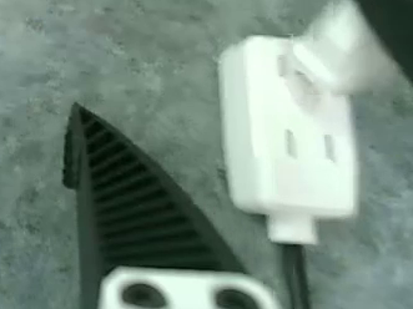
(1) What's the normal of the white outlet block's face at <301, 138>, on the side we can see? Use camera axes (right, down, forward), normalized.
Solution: [0.33, -0.12, -0.94]
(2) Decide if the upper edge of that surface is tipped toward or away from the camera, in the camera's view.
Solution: Away
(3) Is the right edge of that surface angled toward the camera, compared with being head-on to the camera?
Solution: Nope
